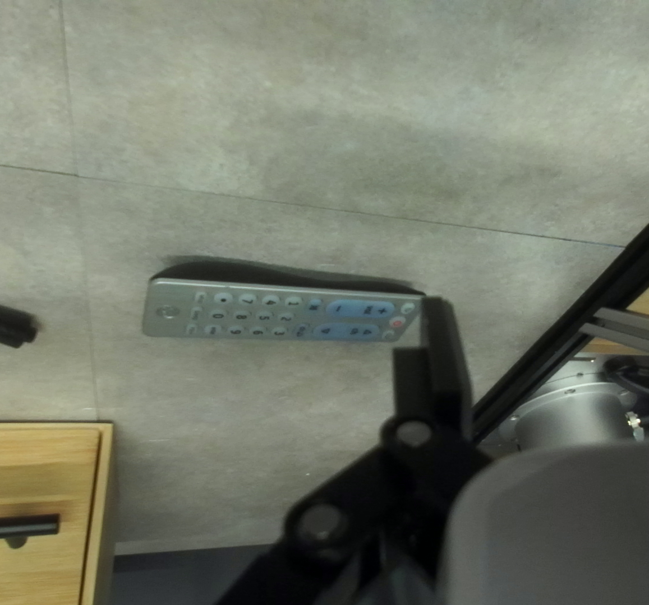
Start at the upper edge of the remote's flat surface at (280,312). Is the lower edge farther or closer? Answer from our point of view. Farther
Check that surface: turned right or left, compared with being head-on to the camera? Right
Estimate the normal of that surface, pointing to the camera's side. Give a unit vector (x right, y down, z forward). x=0.18, y=0.78, z=-0.60
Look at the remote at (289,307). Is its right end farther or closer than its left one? Farther
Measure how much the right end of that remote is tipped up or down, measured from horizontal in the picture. 5° down
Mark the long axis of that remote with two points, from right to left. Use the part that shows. (422,318) and (144,296)
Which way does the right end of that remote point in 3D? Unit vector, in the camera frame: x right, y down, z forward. x=0.93, y=0.08, z=0.35
